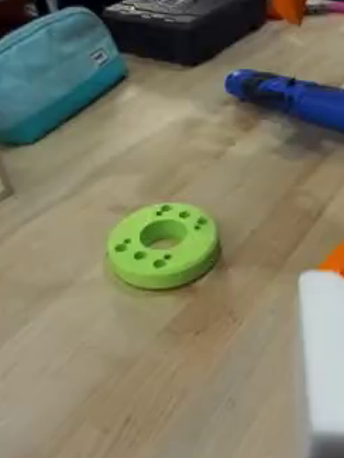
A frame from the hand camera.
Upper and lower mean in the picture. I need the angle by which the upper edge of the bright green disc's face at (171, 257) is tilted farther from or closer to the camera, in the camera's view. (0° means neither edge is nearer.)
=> Farther from the camera by 47 degrees
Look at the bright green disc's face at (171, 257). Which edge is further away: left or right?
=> The left edge
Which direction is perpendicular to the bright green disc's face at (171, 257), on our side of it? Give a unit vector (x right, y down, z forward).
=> [-0.14, -0.76, -0.63]
